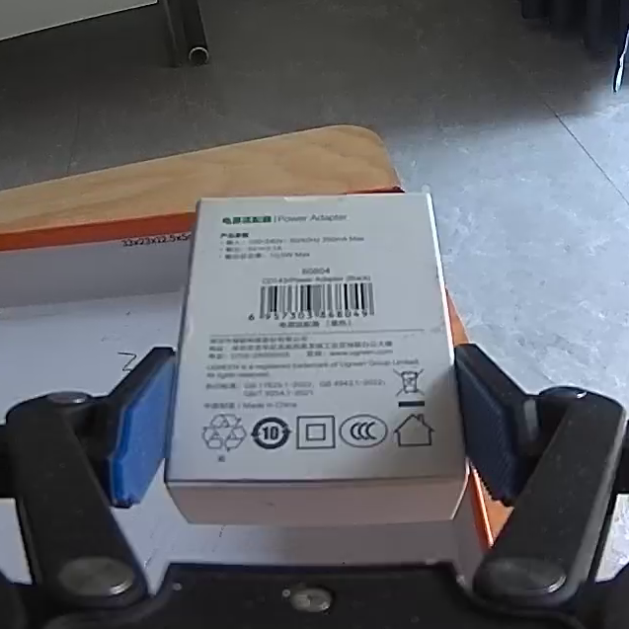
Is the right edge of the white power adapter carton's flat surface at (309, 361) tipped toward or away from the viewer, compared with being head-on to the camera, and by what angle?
Toward by 2°.
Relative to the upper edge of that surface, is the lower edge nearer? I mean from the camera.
Yes.
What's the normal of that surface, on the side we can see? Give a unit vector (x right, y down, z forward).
[-0.02, -0.59, -0.81]
